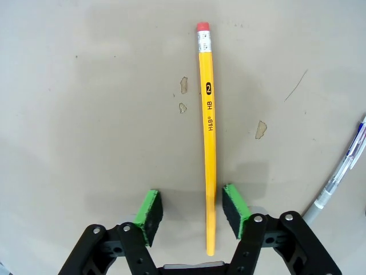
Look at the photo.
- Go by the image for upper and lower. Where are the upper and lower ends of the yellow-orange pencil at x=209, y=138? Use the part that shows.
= x=203, y=22 and x=210, y=255
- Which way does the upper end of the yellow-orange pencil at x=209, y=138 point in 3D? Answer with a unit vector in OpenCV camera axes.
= x=-0.08, y=-0.93, z=-0.36
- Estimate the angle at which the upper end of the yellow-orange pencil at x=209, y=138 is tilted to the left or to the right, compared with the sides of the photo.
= 2 degrees left
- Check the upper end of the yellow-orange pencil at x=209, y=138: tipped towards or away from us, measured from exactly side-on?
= towards
